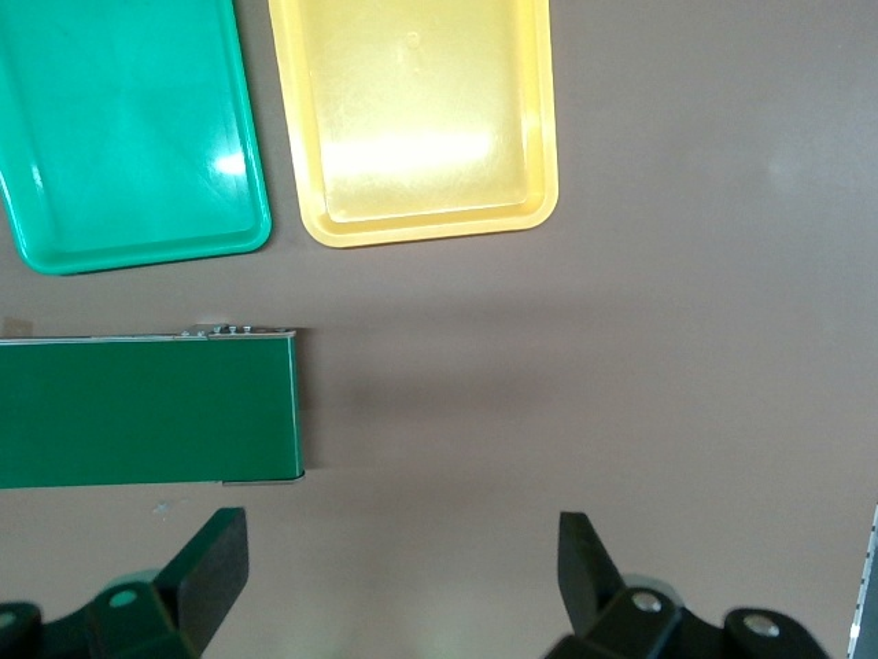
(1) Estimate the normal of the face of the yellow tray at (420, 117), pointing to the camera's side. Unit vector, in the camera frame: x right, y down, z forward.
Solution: (0.06, 0.21, -0.98)
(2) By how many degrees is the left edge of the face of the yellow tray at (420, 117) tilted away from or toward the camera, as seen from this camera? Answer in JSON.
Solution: {"direction": "toward", "degrees": 1}
